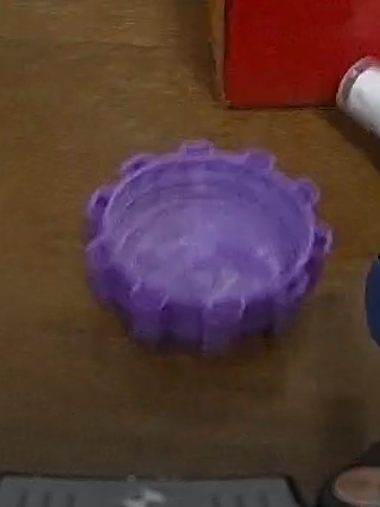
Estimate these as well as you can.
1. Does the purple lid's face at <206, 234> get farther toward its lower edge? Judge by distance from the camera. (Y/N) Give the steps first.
Normal (right, down, forward): x=0.06, y=-0.65, z=-0.76
Result: N
